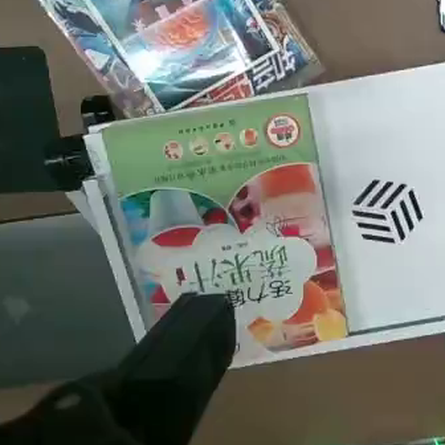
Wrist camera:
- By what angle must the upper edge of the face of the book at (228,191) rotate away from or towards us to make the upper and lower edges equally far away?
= turn it 20° away from us
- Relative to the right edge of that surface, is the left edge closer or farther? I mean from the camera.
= farther
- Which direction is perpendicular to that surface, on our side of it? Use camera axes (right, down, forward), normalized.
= x=-0.16, y=0.39, z=-0.91
